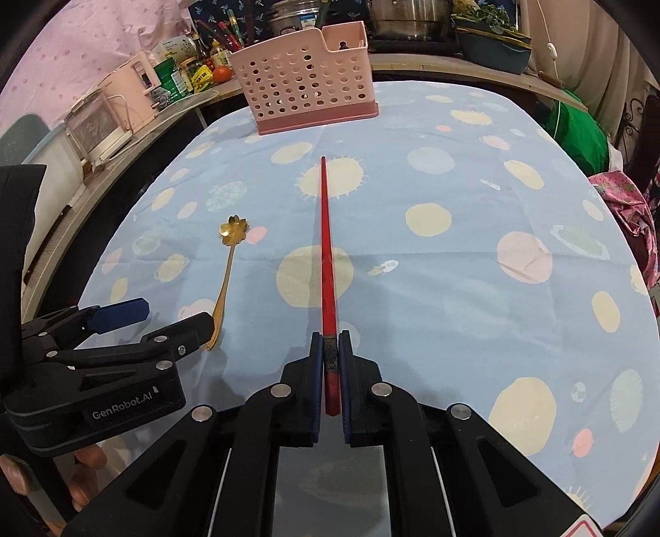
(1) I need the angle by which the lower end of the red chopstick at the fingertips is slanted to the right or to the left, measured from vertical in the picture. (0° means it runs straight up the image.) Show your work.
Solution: Ends: lower <333, 415>; upper <322, 156>
Result: 2° right
